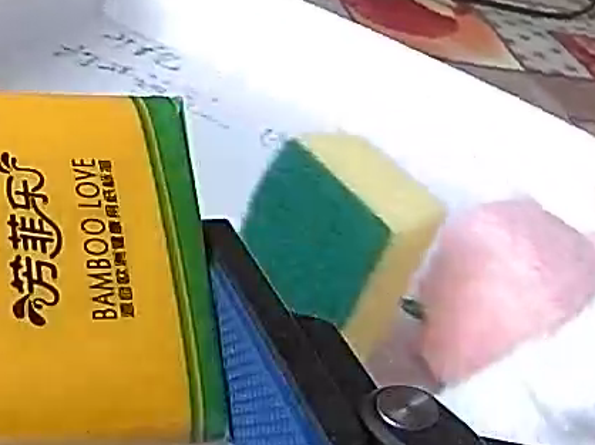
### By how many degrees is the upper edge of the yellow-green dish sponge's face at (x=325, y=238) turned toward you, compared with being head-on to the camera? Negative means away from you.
7

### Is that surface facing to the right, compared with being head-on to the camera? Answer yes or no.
No

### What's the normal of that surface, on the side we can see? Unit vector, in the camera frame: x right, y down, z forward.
(-0.58, 0.09, -0.81)

